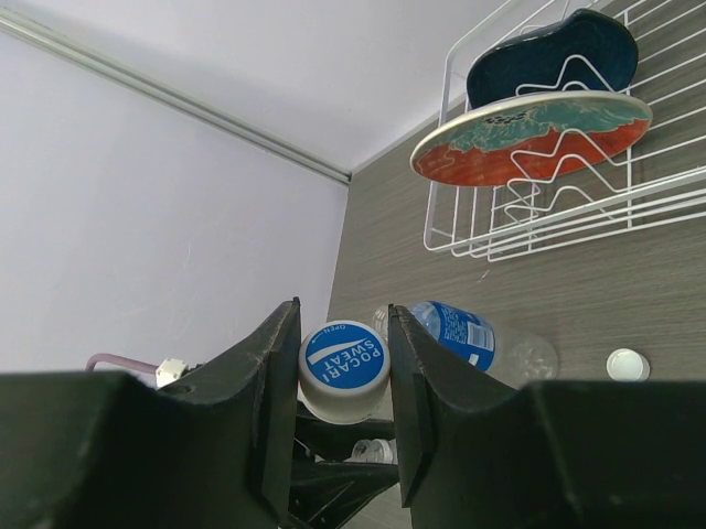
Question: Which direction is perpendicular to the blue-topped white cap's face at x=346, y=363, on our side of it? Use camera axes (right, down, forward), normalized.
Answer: [0.10, -0.72, -0.68]

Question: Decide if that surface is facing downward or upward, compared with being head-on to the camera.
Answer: Up.

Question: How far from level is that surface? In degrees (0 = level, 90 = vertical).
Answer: 64°.

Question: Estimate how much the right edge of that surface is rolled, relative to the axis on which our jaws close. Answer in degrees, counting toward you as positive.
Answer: -5

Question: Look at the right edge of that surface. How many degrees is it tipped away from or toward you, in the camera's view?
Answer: 6° away.

